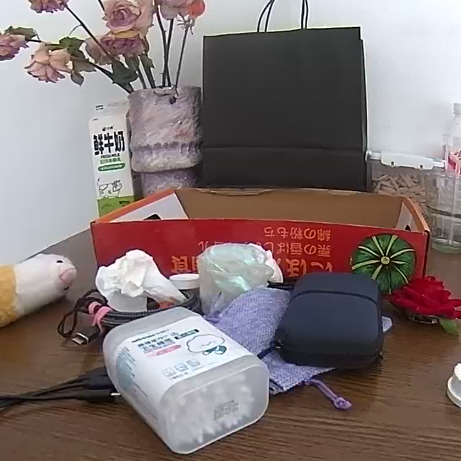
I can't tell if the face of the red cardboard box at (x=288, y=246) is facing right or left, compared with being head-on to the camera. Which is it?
Left
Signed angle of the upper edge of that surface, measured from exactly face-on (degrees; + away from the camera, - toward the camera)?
-17
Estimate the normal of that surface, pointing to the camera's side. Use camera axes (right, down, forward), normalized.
[-0.26, 0.26, -0.93]
